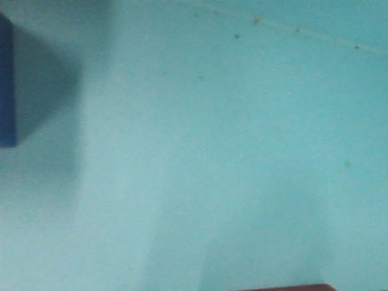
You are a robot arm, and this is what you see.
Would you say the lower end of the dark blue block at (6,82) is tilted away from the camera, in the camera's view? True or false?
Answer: false
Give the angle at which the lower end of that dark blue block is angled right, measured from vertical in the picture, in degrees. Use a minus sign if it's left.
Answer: 1
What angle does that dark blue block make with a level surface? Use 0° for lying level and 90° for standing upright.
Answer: 1°
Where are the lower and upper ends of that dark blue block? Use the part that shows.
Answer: (8,147) and (6,13)
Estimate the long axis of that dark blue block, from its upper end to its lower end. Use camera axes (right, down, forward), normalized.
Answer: x=0.01, y=0.99, z=-0.12
